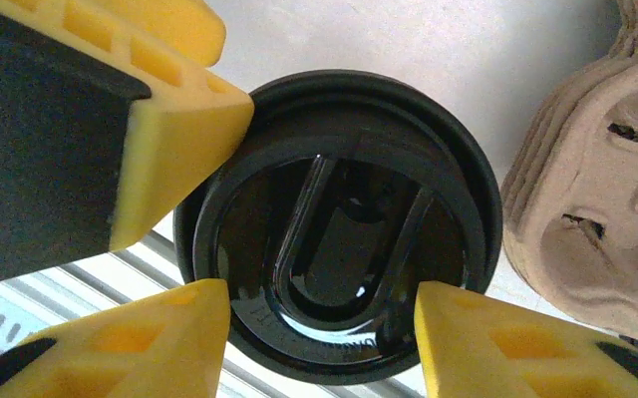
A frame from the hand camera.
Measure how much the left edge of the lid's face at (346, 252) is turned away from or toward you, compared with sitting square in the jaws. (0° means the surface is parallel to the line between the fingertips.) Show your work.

Normal (right, down, forward): [-0.08, 0.43, -0.90]
Line between the fingertips: [1.00, 0.01, 0.00]
Result: 4 degrees away

